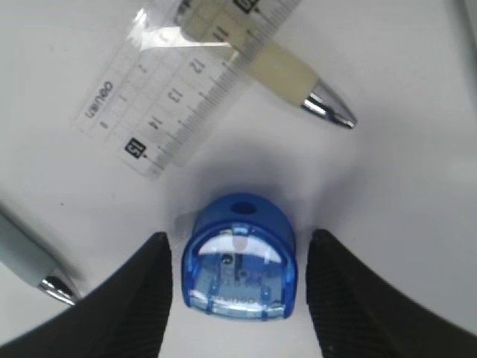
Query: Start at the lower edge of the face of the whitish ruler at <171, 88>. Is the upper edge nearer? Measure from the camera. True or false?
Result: True
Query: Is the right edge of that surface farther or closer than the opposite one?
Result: Closer
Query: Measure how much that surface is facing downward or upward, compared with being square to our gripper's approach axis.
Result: Upward by 3 deg
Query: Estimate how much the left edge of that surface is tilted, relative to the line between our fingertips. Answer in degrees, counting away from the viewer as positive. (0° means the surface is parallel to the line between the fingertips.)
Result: 7
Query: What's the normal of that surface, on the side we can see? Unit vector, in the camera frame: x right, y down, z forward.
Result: [-0.10, 0.41, -0.91]
